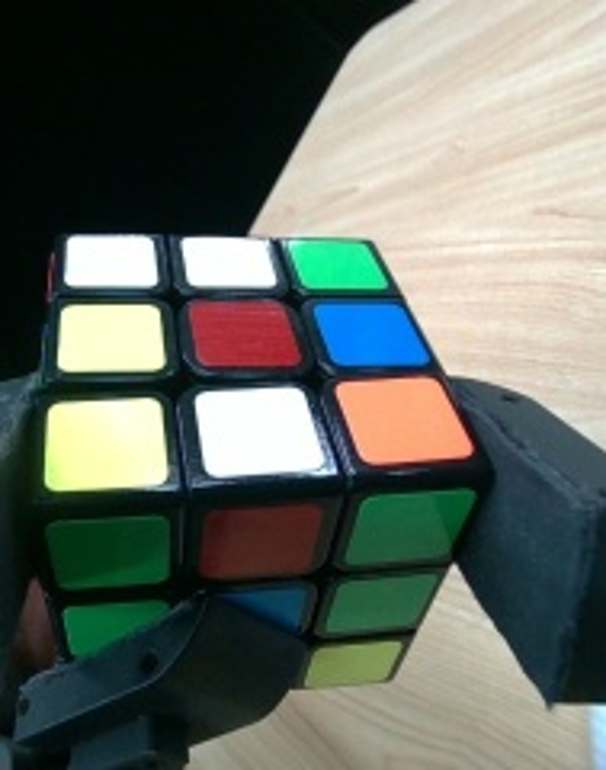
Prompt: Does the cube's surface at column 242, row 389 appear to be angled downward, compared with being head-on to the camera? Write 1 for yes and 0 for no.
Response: 0

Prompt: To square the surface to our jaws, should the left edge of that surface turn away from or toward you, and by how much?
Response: turn it 4 degrees away from me

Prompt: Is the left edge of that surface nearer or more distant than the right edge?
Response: nearer

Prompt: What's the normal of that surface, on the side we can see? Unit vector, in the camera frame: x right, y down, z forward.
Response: x=0.19, y=-0.69, z=-0.70

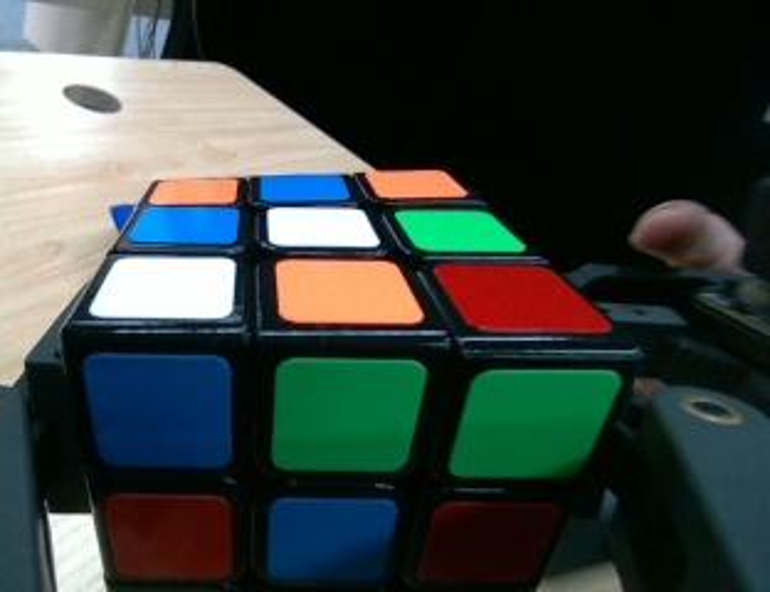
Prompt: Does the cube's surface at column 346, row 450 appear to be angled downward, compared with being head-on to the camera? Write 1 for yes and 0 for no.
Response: 1

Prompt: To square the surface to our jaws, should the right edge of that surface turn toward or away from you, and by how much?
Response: turn it 2 degrees away from me

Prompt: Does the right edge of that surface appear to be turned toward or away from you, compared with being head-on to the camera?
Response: away

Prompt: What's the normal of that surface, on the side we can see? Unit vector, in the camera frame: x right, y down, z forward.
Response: x=0.19, y=0.44, z=-0.88

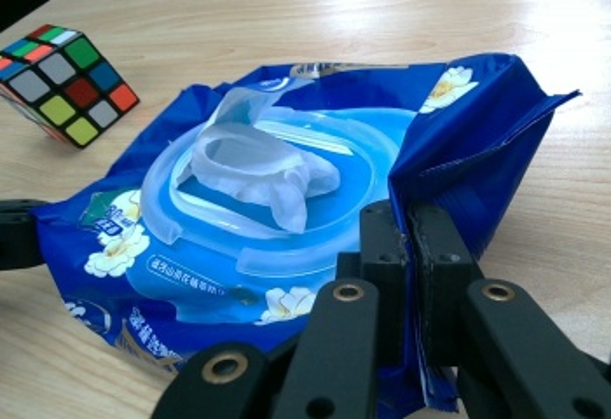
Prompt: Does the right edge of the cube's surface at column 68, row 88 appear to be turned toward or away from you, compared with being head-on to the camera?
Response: away

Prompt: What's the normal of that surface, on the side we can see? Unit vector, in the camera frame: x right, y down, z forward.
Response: x=0.68, y=0.26, z=-0.68

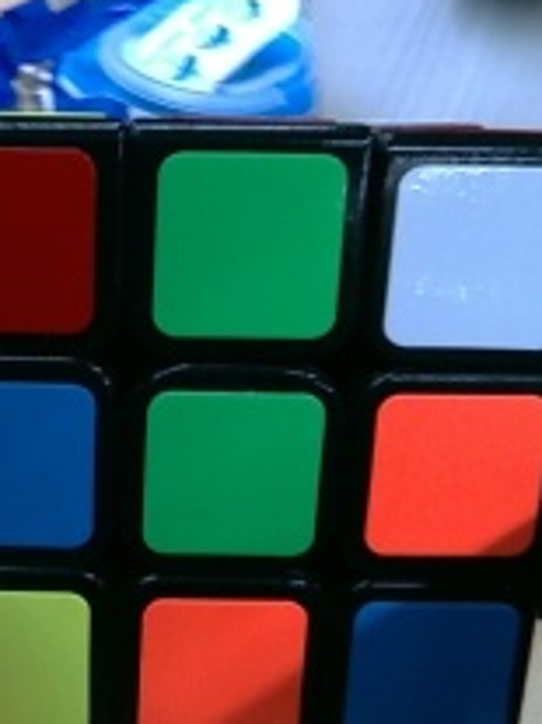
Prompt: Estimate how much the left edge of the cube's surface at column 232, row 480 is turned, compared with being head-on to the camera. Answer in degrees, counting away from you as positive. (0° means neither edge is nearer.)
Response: -6

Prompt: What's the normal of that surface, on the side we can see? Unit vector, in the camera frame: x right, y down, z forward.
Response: x=0.14, y=0.24, z=-0.96

